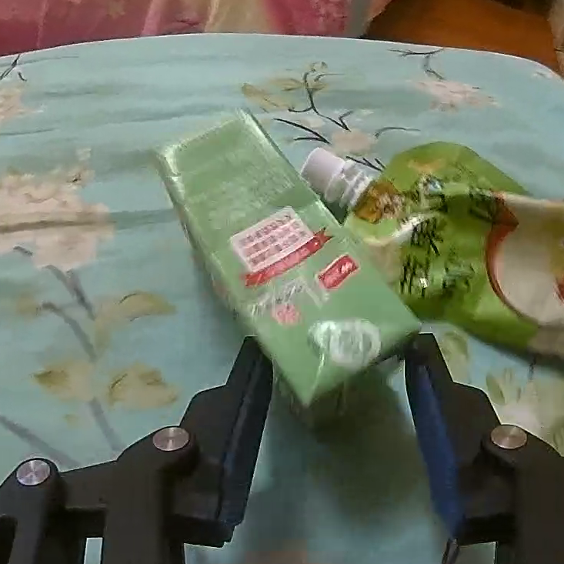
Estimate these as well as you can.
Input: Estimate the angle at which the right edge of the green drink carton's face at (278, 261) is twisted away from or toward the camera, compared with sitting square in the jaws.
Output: 0°.
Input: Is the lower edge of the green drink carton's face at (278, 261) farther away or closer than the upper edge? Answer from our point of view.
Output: Closer.
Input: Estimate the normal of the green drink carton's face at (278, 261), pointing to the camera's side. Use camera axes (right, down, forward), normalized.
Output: (-0.10, -0.48, -0.87)
